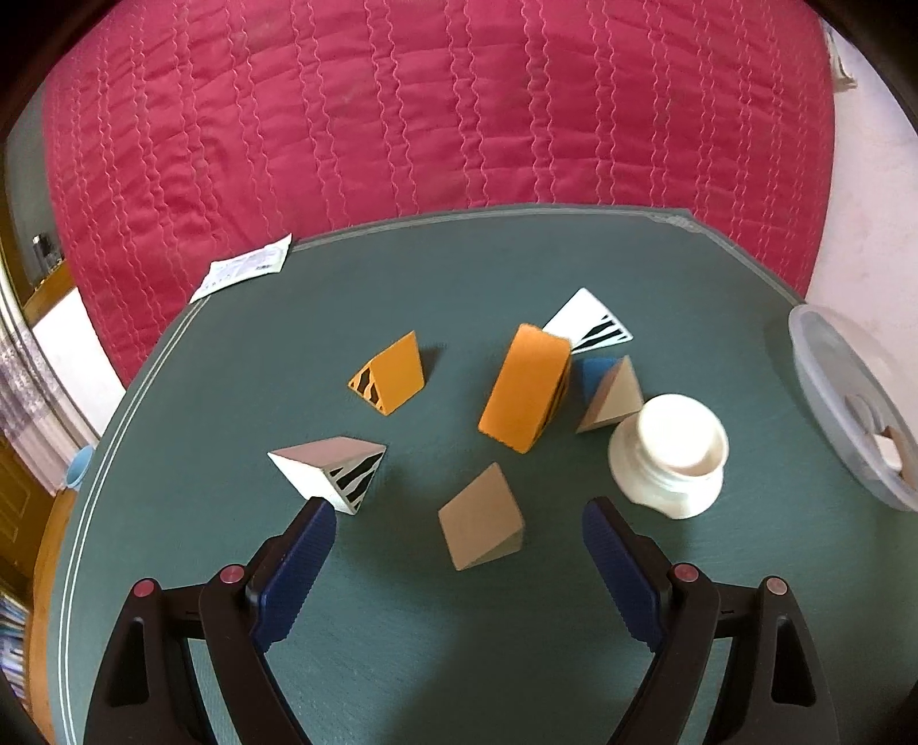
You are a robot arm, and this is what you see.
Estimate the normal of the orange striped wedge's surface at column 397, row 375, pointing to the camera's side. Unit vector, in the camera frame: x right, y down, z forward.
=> [0.72, 0.44, -0.54]
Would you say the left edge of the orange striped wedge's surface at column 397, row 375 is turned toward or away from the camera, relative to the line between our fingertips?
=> Toward
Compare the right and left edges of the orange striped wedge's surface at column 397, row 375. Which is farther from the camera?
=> Right
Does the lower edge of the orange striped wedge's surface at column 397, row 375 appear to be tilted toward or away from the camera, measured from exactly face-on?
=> Away
